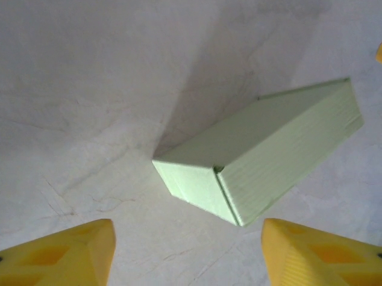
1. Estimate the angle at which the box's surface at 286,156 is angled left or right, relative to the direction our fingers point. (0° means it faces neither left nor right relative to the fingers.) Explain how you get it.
Normal (right, down, forward): x=0.44, y=-0.04, z=-0.90
Fingers: x=-0.02, y=-0.44, z=0.90
Result: 28 degrees right
